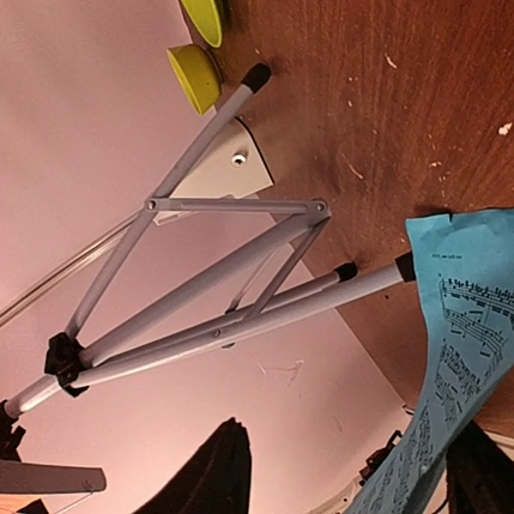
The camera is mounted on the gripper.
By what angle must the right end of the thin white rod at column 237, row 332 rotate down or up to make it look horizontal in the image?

Turn it down by 18 degrees

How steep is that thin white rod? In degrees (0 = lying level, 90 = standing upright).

69 degrees

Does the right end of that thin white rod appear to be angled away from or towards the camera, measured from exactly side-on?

Towards

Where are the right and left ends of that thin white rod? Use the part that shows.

column 400, row 273 and column 71, row 382

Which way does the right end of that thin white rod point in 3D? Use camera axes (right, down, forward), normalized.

[0.89, -0.35, -0.29]

